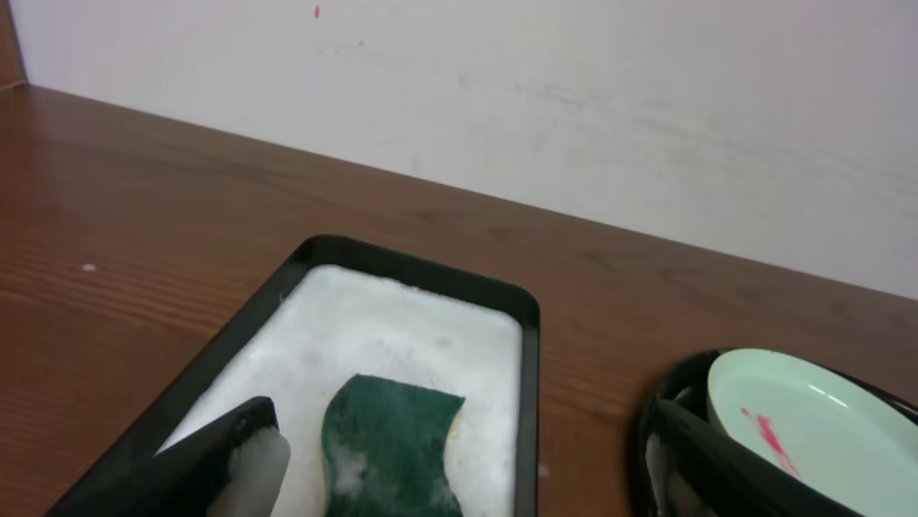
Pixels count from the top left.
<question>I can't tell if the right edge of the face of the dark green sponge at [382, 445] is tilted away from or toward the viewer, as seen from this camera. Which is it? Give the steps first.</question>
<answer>Normal (right, down, forward): x=0.23, y=-0.82, z=-0.53
Result: away from the viewer</answer>
